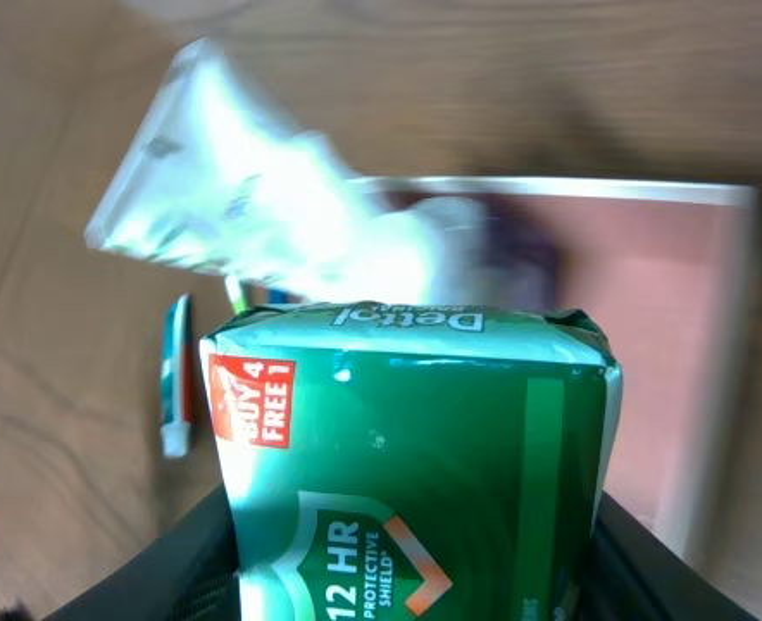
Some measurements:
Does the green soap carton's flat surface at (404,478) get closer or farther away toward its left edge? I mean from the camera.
farther away
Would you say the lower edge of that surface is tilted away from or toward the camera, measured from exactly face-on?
away
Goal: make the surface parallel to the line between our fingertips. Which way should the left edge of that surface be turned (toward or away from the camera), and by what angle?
turn it 6° toward the camera
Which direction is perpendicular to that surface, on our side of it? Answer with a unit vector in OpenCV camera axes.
[-0.17, 0.19, -0.97]
